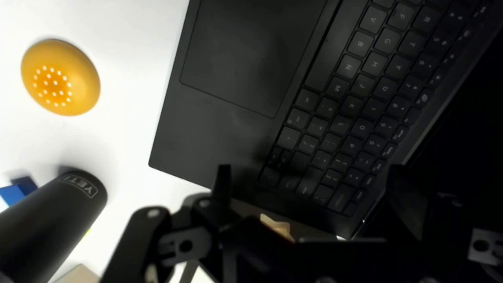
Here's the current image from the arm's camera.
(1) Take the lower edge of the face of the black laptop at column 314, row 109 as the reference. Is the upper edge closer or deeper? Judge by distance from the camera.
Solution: Closer.
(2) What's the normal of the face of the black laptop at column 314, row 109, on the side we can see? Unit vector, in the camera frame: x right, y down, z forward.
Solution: x=-0.11, y=0.39, z=-0.91
